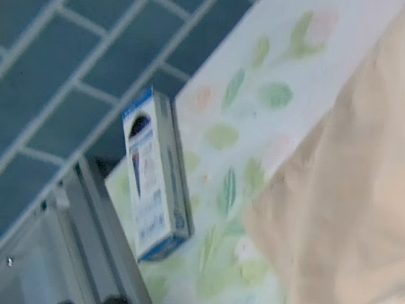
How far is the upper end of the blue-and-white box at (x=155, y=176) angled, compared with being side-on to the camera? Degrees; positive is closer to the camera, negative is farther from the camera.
-40
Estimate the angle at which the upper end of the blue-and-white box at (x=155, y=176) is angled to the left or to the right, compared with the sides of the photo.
5° left
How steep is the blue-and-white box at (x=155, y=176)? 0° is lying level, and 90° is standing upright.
0°
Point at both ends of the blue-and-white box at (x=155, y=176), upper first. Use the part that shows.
(x=147, y=87) and (x=163, y=260)
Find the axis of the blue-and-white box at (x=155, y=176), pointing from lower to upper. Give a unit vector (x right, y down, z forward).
(-0.03, -0.75, 0.66)
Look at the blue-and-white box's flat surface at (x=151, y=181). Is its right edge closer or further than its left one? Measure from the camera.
closer
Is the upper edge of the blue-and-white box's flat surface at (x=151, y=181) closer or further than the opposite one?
further
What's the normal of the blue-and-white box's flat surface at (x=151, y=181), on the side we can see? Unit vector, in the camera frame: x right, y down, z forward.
(-0.81, -0.37, -0.46)
